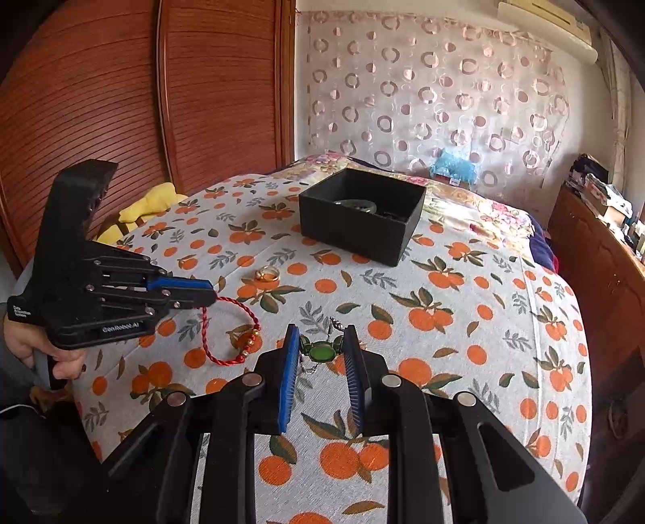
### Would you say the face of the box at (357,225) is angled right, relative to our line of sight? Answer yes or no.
No

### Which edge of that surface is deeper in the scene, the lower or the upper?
The lower edge

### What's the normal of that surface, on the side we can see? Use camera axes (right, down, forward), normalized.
x=-0.50, y=0.55, z=-0.67

